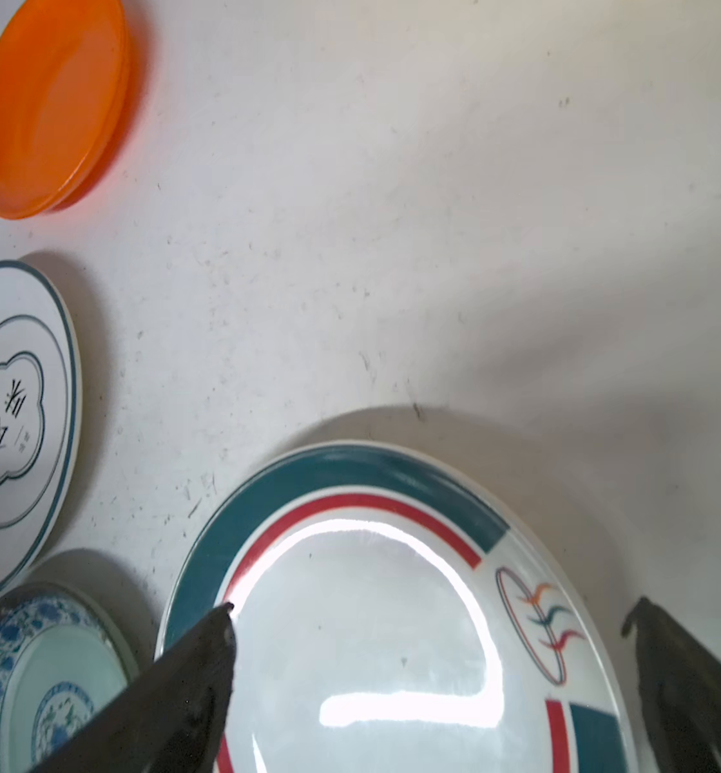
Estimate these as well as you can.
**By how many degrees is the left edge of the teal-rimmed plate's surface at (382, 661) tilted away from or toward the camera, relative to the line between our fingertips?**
Away by 20°

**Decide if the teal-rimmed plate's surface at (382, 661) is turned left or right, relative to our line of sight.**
Left

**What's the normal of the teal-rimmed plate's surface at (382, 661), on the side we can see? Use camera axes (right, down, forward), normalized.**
x=-0.51, y=-0.09, z=-0.86

